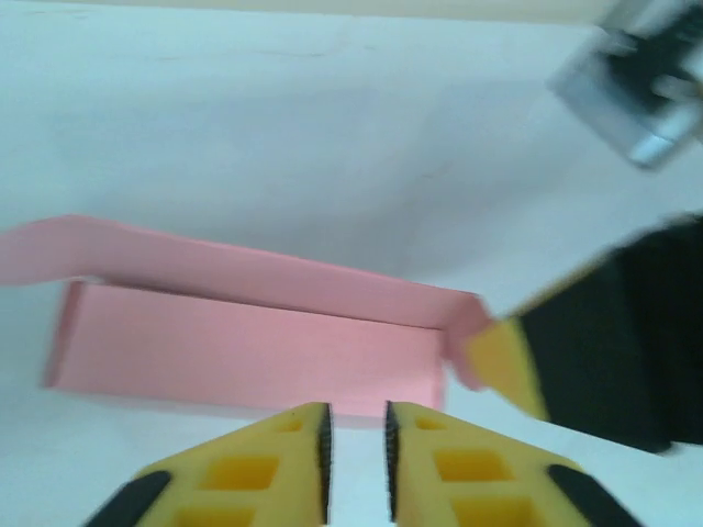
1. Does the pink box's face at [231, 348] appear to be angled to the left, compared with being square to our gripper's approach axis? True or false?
False.
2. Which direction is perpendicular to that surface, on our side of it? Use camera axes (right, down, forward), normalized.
(0.27, -0.24, -0.93)
